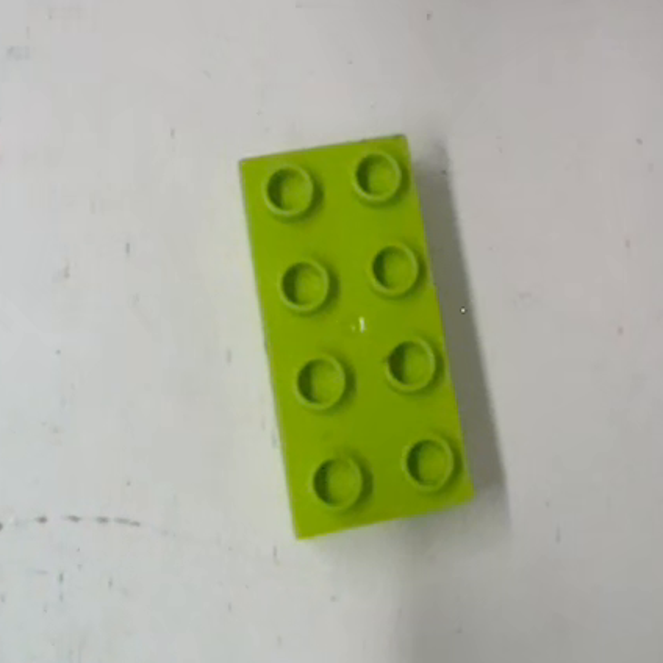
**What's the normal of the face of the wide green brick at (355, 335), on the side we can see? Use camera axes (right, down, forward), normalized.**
x=0.06, y=-0.10, z=-0.99

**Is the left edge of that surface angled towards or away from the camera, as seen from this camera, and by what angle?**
towards by 4 degrees

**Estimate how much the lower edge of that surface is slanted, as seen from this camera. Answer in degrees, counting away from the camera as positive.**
-6

